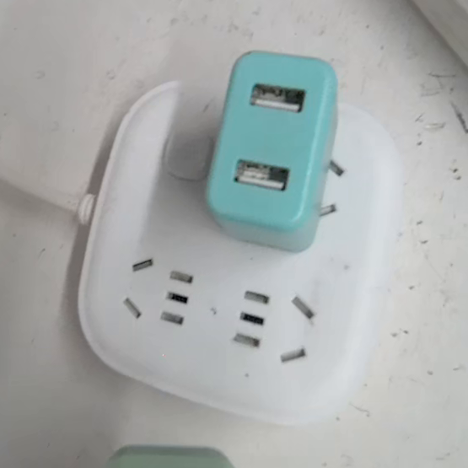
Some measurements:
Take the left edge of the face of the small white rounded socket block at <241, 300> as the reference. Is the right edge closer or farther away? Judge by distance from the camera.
closer
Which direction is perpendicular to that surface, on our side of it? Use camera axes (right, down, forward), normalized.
x=-0.17, y=-0.18, z=-0.97
